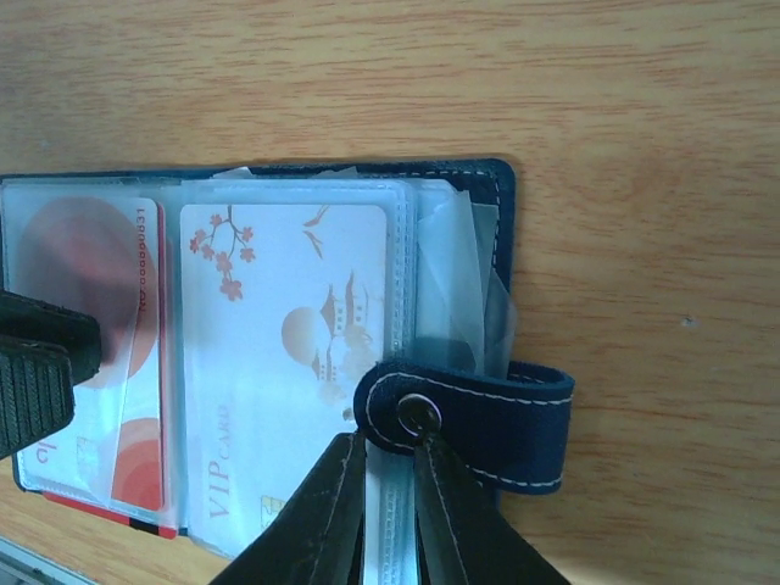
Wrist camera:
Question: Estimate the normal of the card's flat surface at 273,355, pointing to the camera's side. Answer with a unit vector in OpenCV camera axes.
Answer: (-0.39, 0.12, -0.92)

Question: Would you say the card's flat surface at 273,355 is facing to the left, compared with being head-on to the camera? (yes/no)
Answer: Yes

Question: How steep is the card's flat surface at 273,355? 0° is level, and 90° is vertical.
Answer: 2 degrees

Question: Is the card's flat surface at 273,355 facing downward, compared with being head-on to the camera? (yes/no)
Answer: Yes

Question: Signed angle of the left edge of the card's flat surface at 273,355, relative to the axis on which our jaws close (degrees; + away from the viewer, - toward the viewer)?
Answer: 23

